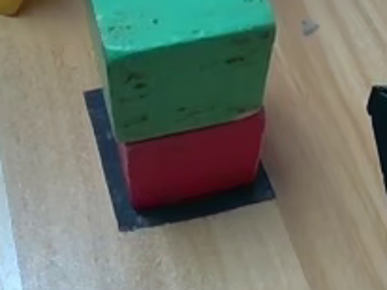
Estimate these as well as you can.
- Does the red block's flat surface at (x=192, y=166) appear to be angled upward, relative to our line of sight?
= no
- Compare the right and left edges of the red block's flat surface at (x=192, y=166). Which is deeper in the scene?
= the right edge
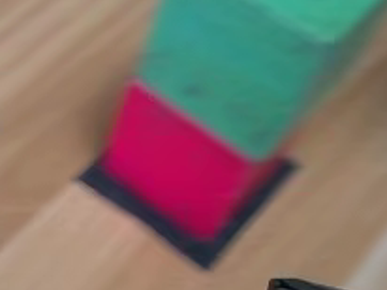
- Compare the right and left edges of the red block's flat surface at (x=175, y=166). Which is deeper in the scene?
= the left edge
